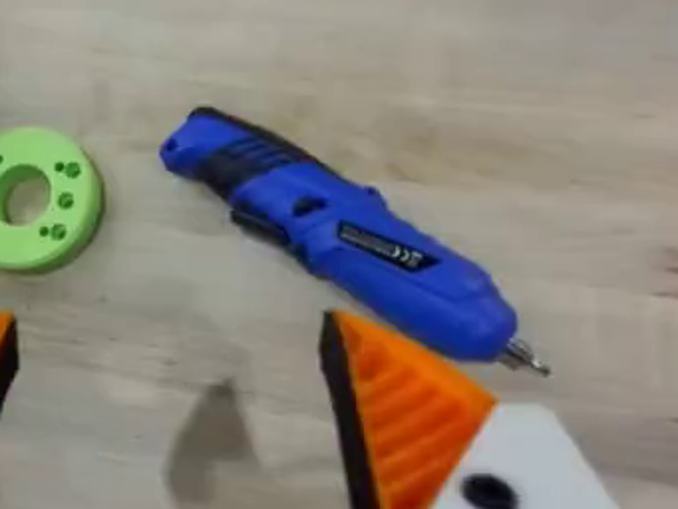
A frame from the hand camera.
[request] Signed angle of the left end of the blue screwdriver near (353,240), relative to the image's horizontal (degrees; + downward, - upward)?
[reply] -35
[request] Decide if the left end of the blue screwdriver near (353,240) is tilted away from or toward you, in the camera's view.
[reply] Away
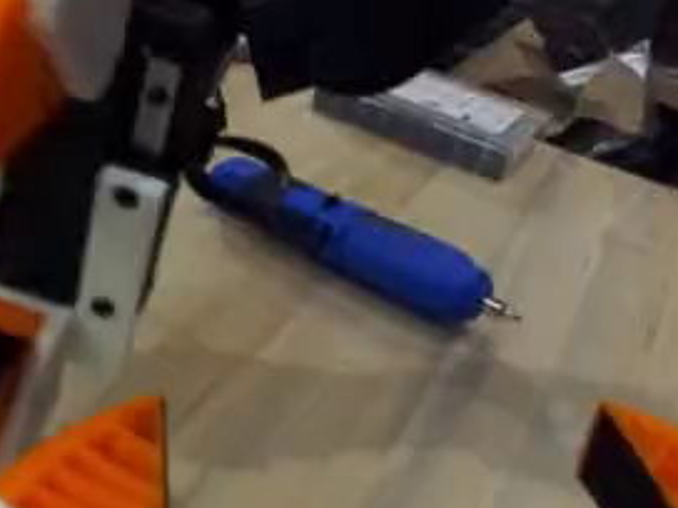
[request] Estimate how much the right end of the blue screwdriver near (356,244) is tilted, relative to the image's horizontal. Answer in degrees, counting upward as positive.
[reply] -26
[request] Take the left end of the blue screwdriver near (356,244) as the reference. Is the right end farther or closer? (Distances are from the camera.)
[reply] Closer
